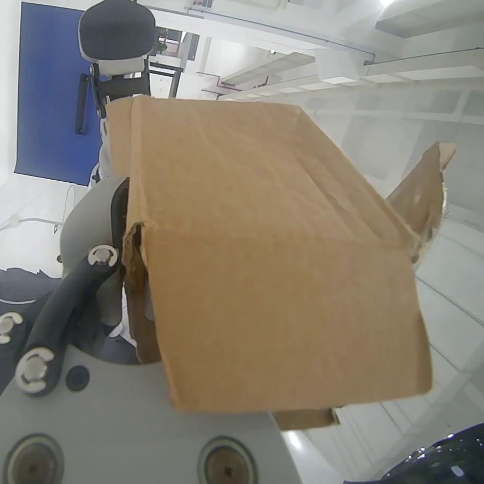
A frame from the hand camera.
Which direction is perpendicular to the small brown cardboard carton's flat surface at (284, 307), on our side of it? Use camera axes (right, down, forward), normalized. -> (0.39, -0.32, -0.87)
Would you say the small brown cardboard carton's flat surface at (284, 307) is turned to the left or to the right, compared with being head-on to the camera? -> To the right
